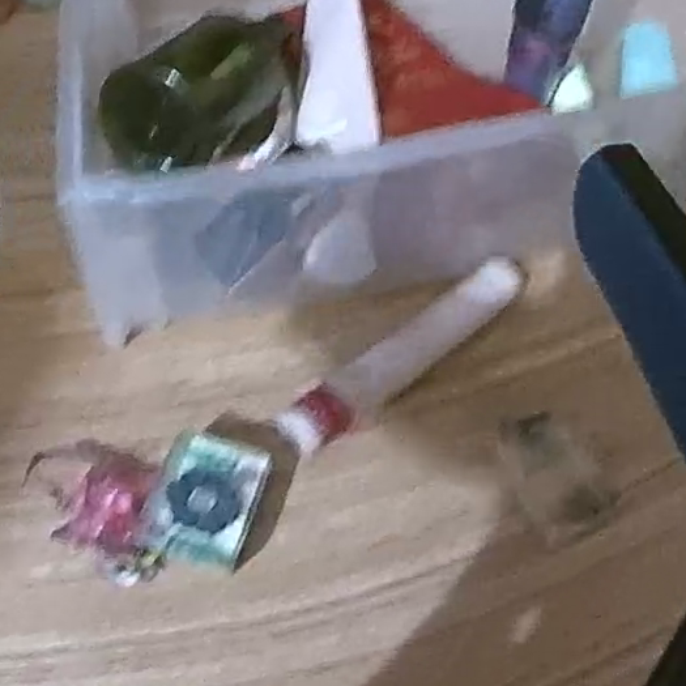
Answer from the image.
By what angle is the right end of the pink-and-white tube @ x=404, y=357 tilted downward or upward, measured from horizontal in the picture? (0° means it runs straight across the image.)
37 deg upward

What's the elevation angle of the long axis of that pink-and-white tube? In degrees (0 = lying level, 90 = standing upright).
2 deg

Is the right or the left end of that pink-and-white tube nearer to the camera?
The left end

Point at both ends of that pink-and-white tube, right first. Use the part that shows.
x=518, y=266 and x=284, y=440

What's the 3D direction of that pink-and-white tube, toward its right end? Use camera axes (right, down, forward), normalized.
[0.76, -0.53, 0.38]

